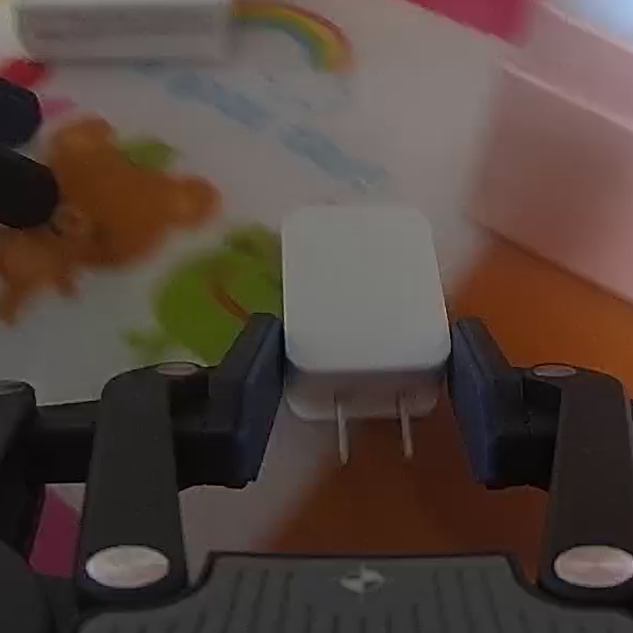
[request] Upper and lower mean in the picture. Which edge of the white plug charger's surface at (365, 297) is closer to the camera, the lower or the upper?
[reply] Lower
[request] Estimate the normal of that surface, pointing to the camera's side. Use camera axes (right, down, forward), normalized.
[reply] (-0.03, -0.62, -0.78)
